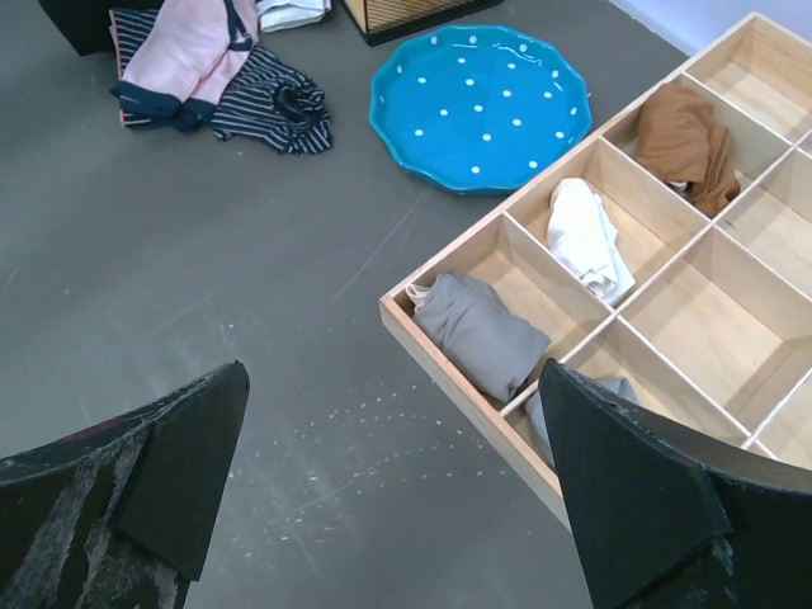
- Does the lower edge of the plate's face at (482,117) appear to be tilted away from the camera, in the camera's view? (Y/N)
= N
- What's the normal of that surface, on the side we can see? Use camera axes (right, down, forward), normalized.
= (0.00, -0.39, -0.92)
